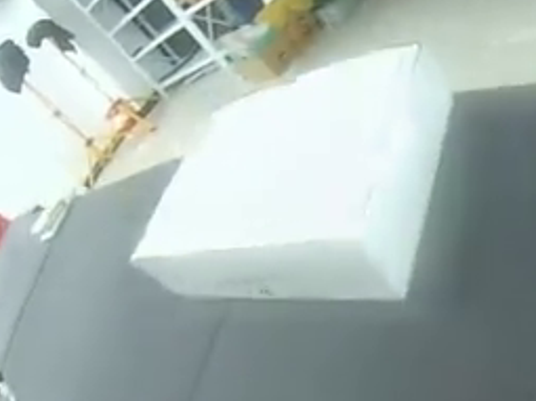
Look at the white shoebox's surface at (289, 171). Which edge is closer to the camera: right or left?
Right
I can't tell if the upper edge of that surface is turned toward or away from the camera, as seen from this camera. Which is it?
Away
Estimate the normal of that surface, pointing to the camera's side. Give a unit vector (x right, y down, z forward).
(-0.61, -0.60, -0.51)
